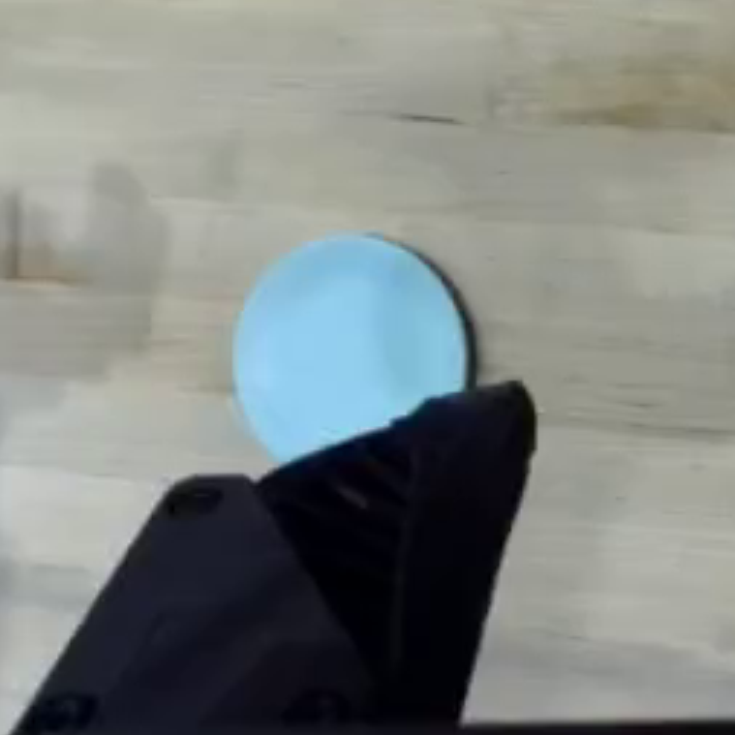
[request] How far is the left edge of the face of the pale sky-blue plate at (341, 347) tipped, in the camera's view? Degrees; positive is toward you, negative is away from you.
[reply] -31
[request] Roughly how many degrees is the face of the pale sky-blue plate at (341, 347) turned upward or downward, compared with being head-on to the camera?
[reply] Down by 1°
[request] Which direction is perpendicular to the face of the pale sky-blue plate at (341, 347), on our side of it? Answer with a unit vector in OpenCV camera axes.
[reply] x=-0.50, y=0.03, z=-0.87
